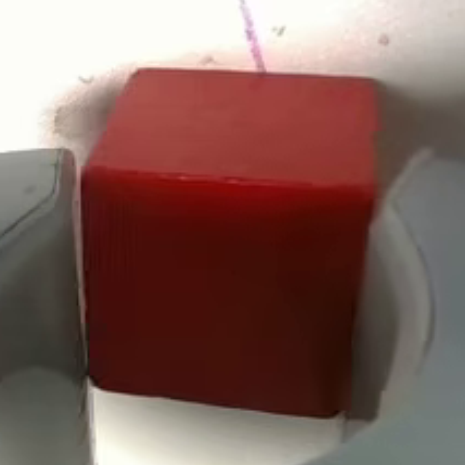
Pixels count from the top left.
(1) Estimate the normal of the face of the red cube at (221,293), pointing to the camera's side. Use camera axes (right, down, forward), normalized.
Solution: (-0.09, 0.40, -0.91)
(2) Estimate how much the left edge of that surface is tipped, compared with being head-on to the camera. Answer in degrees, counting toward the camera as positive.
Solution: -6
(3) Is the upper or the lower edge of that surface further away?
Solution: lower
